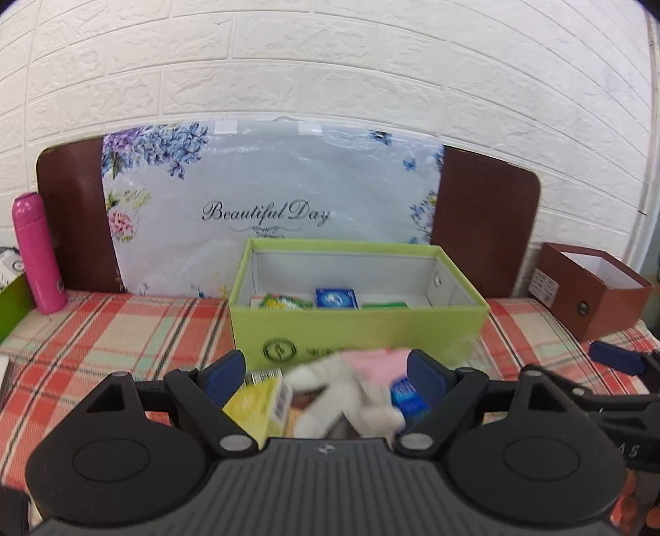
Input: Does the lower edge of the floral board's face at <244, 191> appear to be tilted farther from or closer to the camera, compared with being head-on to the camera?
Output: Farther.
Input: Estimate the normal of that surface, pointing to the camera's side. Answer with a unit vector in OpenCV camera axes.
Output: (0.12, 0.45, -0.89)
